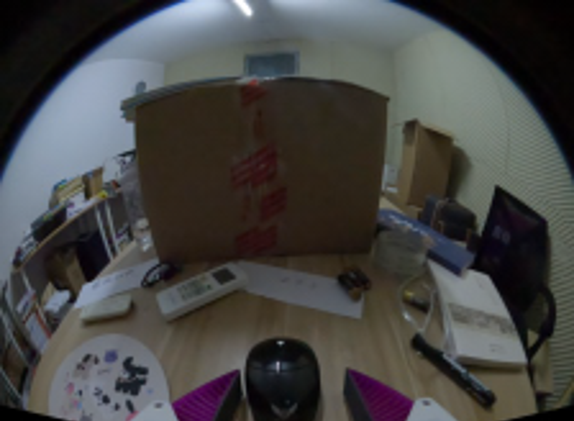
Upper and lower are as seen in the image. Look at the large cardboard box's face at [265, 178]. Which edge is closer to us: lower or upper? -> the upper edge
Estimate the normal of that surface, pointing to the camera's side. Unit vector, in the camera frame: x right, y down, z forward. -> (0.10, 0.30, -0.95)
